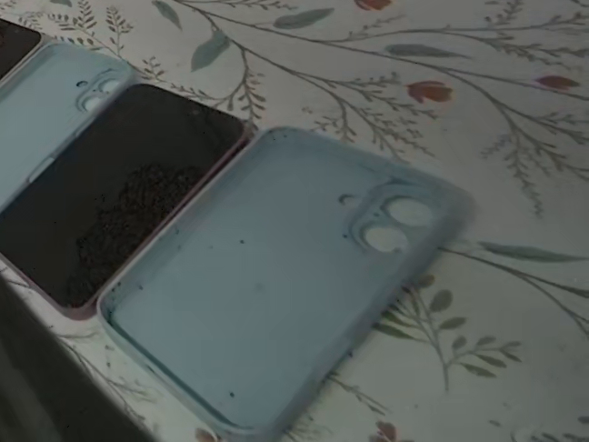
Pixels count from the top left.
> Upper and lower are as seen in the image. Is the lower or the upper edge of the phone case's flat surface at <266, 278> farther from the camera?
Upper
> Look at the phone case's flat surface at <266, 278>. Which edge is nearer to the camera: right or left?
Right
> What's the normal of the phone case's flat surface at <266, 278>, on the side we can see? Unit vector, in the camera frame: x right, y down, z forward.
[-0.15, -0.64, -0.75]
